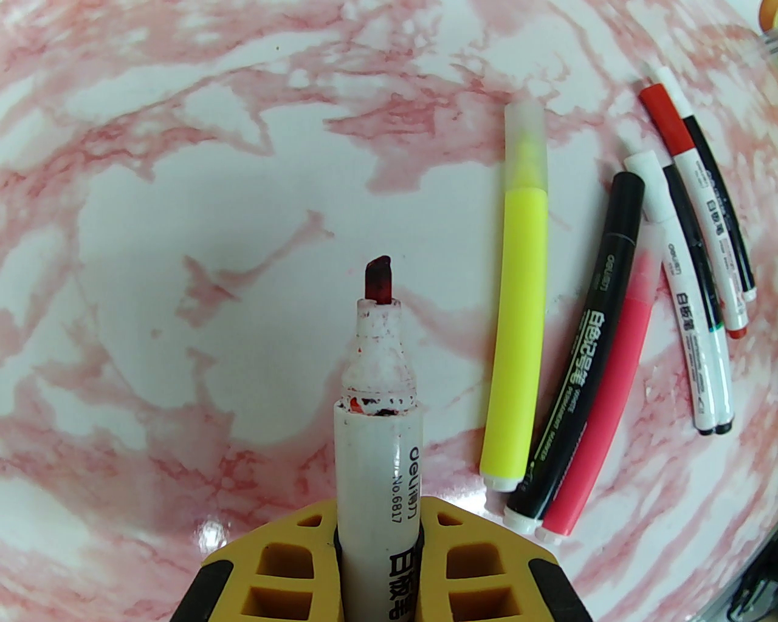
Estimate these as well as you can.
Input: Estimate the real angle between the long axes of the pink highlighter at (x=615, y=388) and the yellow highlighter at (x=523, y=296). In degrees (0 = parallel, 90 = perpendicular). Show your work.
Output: Ends: lower (x=548, y=543); upper (x=652, y=224)
Axis, upper to lower (right, down, forward): (-0.39, 0.91, -0.14)
Other ends: upper (x=523, y=101); lower (x=497, y=491)
Other axis, lower to upper: (0.10, -0.99, 0.06)
Result: 18 deg
